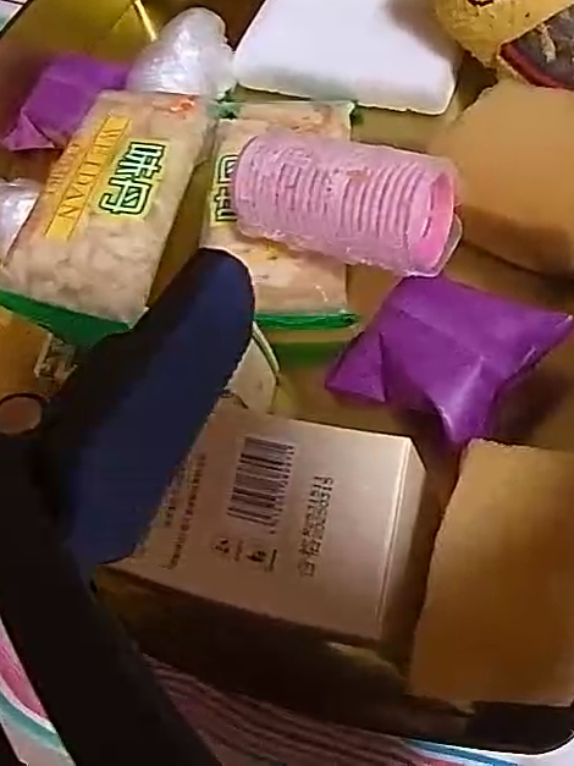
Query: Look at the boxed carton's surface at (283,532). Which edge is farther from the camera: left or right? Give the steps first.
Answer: Normal (right, down, forward): x=-0.27, y=-0.43, z=-0.86
Result: left
